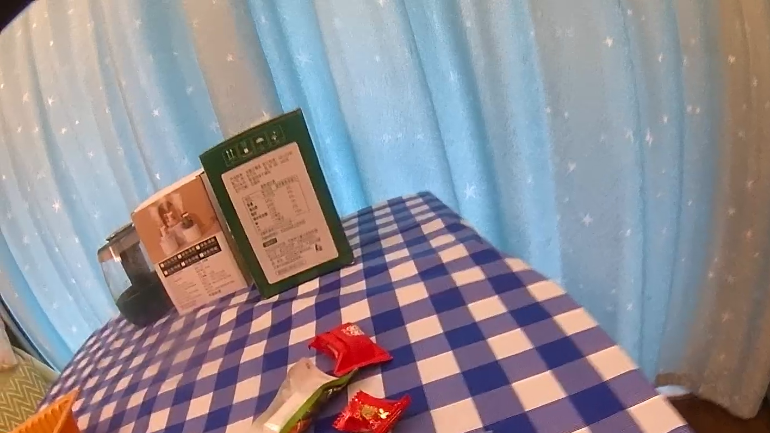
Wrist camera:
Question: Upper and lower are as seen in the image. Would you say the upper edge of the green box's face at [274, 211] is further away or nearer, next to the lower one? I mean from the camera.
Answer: nearer

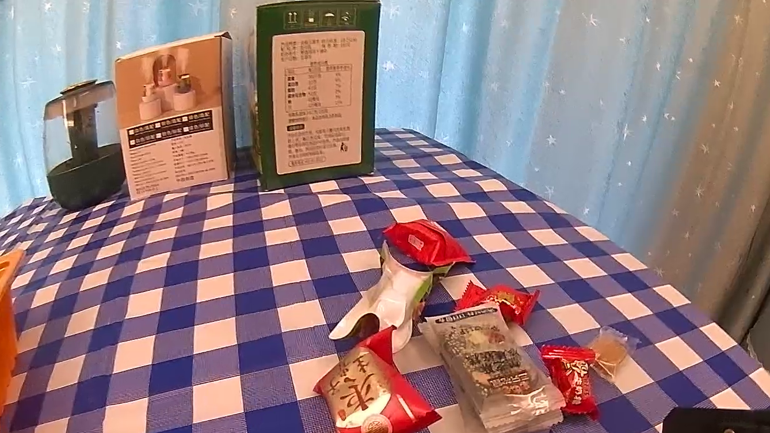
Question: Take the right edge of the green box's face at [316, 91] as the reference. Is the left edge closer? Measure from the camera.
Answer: yep

